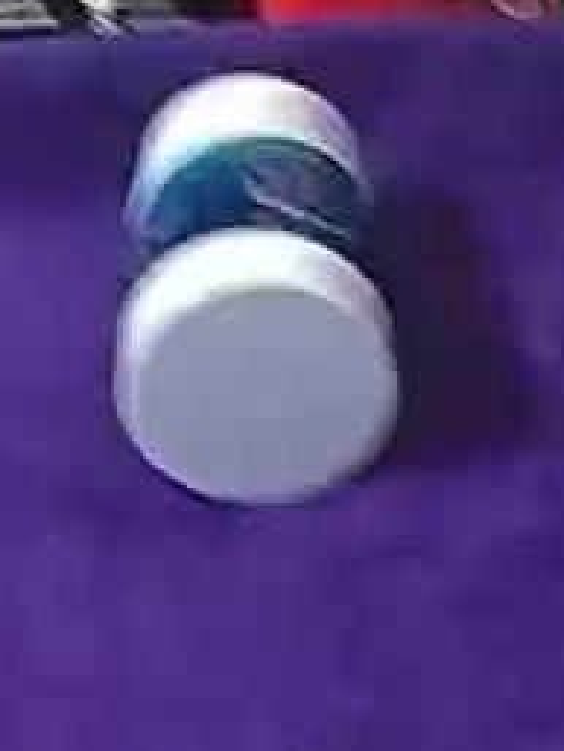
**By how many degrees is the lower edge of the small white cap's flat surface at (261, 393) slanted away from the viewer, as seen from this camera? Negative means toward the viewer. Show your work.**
Normal (right, down, forward): [0.00, 0.47, -0.88]
Result: 28

